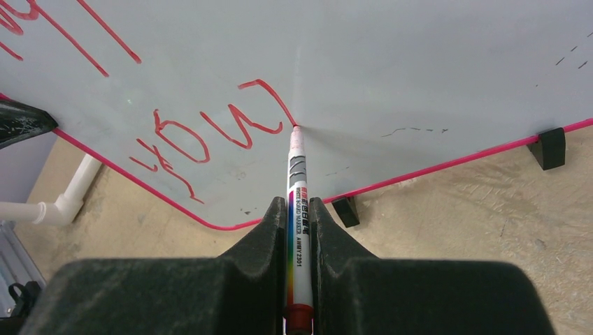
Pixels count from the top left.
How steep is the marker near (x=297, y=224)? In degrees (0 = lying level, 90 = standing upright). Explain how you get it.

Ends: upper (x=296, y=125); lower (x=298, y=334)
Axis, lower to upper (right, down, forward): [0.00, -0.51, 0.86]
Up: [-0.47, -0.25, -0.85]
Result: 37°

